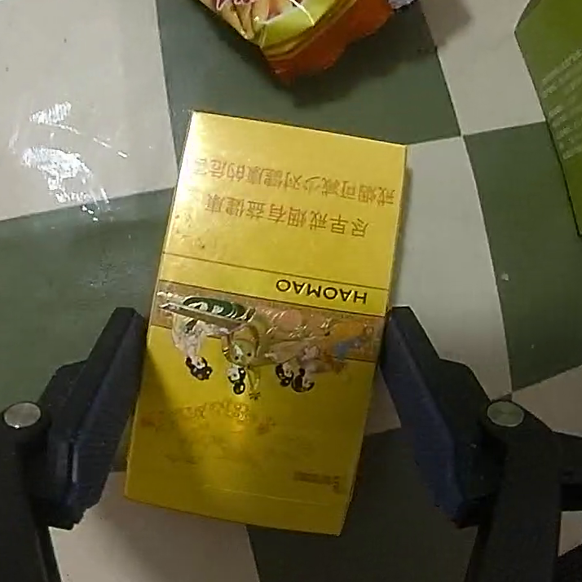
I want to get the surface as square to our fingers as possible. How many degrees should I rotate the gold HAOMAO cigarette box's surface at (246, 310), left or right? Turn it right by 2 degrees
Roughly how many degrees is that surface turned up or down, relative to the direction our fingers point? Up by 28 degrees
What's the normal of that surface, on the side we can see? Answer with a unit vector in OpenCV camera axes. (0.04, -0.01, -1.00)
